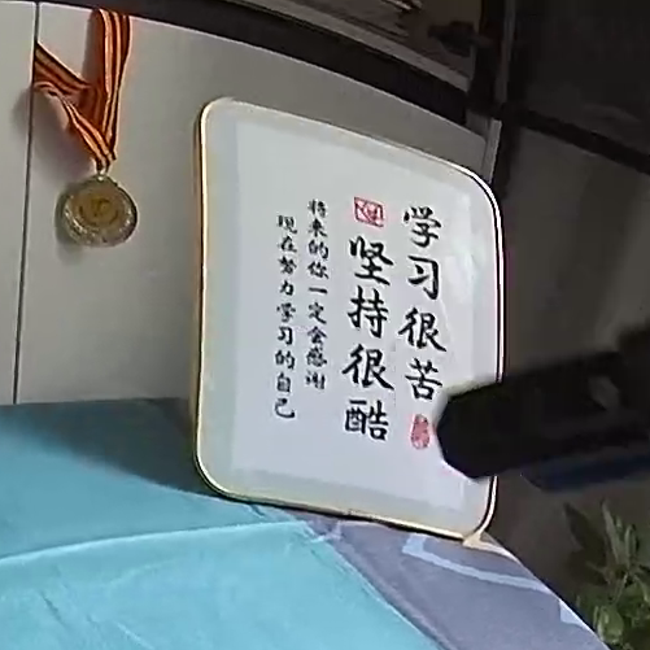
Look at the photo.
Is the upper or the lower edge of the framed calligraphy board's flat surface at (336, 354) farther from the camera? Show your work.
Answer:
Normal (right, down, forward): [0.44, -0.16, -0.88]
Result: The upper edge.
